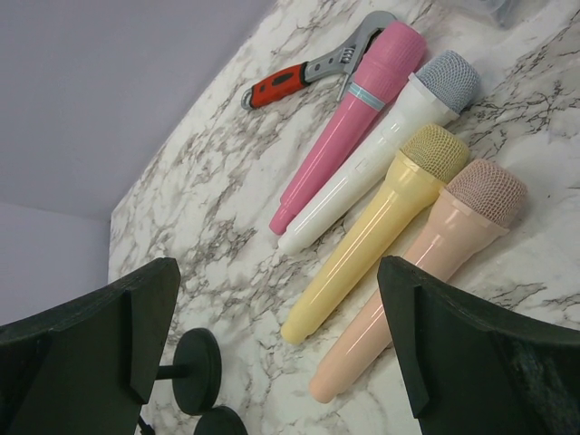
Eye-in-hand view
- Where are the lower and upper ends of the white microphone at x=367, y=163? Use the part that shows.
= x=285, y=253 and x=463, y=58
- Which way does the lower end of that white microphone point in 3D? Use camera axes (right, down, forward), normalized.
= [-0.53, 0.63, 0.57]
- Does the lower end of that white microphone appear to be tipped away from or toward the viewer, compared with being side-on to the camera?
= Away from the viewer.
